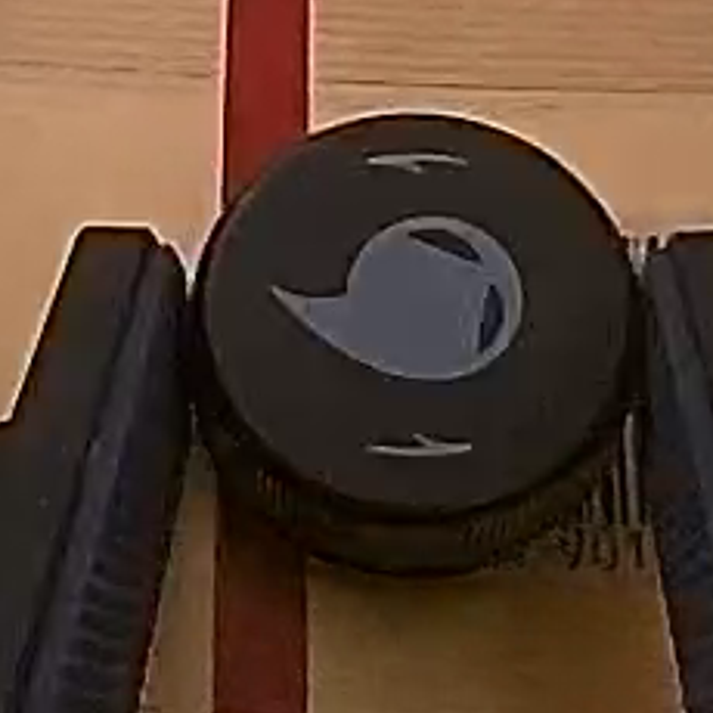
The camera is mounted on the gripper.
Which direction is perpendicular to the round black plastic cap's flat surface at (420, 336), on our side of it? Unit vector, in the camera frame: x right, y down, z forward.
x=-0.01, y=-0.29, z=-0.96

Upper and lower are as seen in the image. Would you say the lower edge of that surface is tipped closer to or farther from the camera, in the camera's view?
Closer.

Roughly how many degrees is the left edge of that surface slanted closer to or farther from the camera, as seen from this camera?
1 deg closer.

